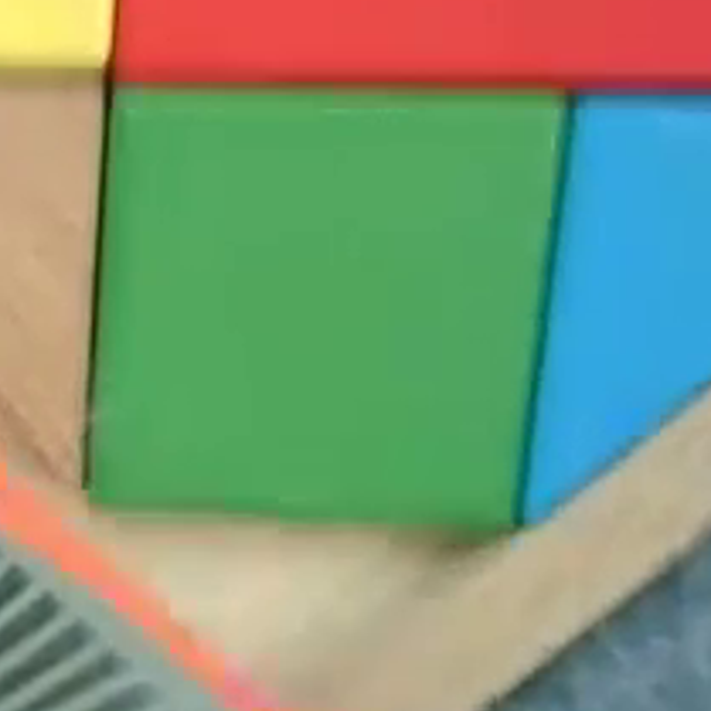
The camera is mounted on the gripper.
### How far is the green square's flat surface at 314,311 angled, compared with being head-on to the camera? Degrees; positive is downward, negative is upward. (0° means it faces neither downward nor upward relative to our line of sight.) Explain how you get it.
Normal (right, down, forward): x=0.21, y=0.27, z=-0.94
Result: 14

